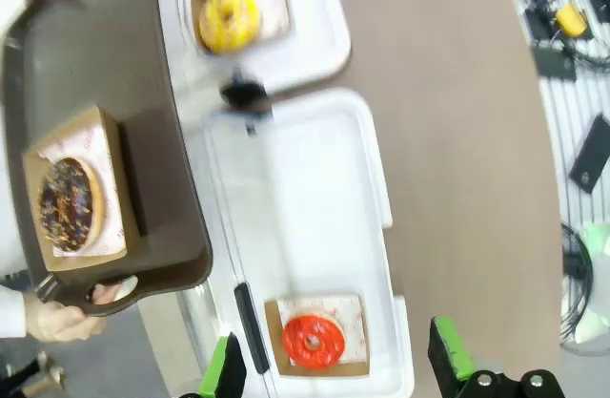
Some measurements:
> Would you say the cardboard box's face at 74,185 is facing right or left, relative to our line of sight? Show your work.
Normal (right, down, forward): x=-0.20, y=0.03, z=-0.98
Result: Left.
